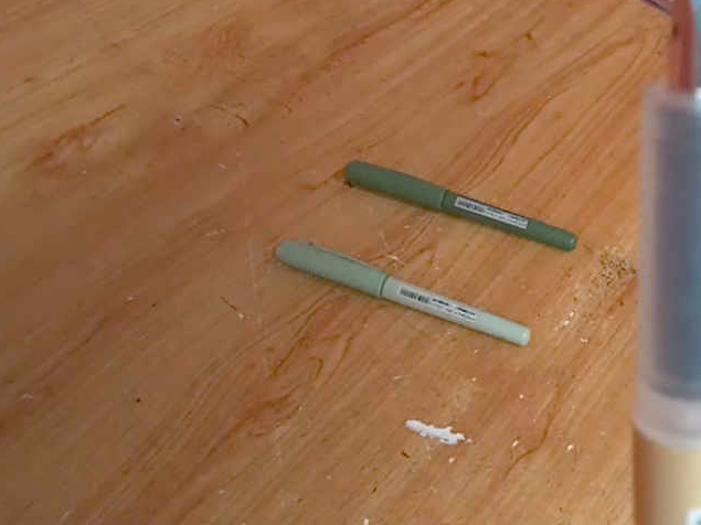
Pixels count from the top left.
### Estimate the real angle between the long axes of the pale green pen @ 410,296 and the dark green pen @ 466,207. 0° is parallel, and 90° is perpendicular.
2 deg

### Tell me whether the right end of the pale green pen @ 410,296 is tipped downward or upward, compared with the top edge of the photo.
downward

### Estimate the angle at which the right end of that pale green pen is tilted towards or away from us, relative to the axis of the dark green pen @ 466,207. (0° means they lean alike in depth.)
0 deg

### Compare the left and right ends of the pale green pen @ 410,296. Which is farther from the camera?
the left end

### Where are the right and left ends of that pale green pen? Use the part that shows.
530,340 and 277,247

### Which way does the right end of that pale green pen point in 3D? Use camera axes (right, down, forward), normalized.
x=0.88, y=0.32, z=-0.34

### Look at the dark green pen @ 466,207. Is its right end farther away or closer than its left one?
closer

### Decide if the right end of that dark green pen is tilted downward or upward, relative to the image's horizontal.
downward

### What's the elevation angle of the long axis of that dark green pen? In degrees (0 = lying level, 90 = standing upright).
0 deg

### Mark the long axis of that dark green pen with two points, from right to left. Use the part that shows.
577,244 and 345,168

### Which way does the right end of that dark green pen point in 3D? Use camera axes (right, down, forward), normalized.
x=0.90, y=0.28, z=-0.34

